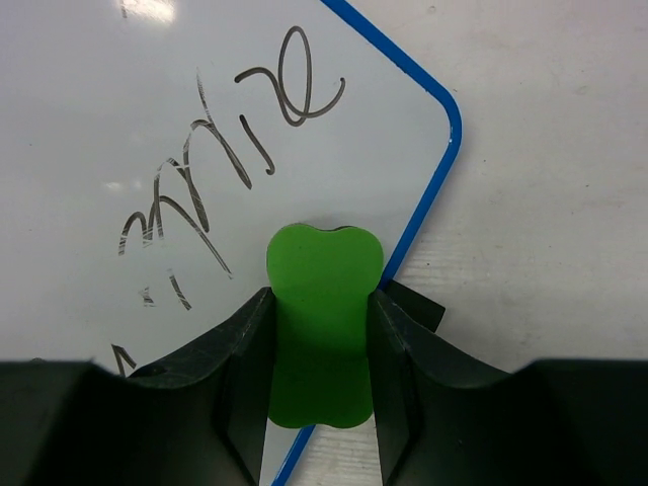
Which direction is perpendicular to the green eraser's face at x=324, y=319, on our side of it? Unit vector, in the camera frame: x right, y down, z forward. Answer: (0.06, -0.01, -1.00)
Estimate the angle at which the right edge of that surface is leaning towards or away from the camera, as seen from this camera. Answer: Away by 4 deg
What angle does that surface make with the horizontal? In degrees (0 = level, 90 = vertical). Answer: 19 deg
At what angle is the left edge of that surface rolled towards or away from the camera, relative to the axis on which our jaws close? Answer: Towards by 3 deg
